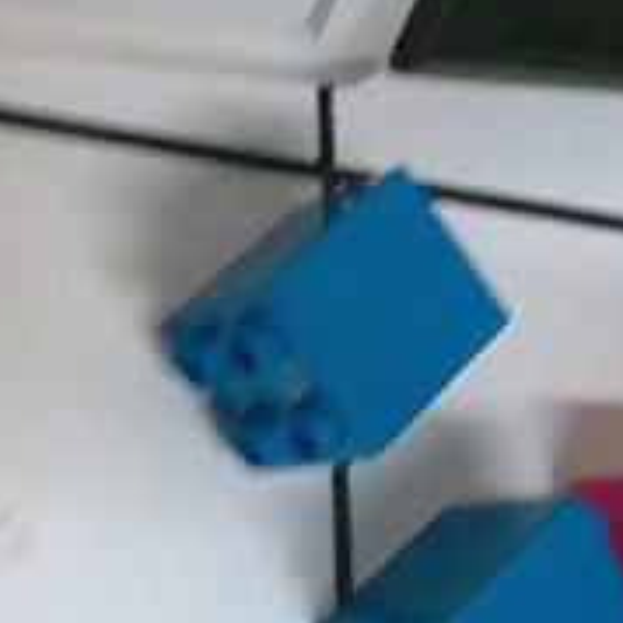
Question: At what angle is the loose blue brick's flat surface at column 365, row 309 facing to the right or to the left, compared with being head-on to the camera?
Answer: to the right by 36 degrees

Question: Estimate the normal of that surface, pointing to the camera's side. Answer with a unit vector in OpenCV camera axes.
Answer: x=0.55, y=-0.18, z=-0.82

